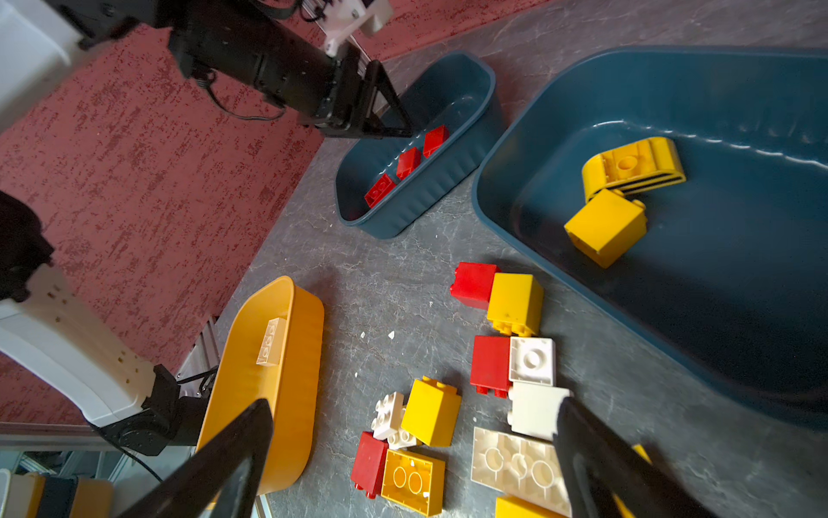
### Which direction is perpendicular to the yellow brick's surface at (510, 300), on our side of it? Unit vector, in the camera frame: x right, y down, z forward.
x=-0.60, y=-0.40, z=-0.69

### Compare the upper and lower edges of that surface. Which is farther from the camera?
the upper edge

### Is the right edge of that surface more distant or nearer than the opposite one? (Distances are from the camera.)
nearer

